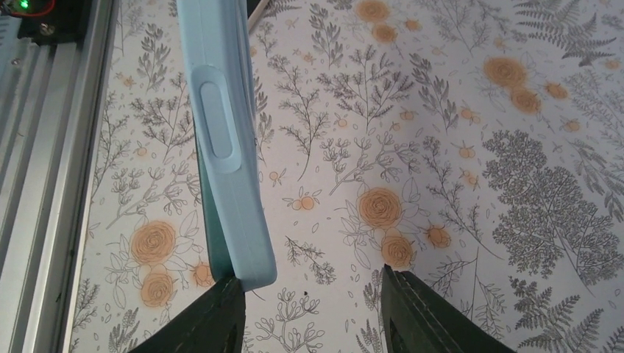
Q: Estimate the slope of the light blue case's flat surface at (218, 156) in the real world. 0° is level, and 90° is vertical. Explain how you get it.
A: Normal (right, down, forward): (0.22, 0.17, -0.96)
Up: (-0.01, -0.42, -0.91)
Result: 37 deg
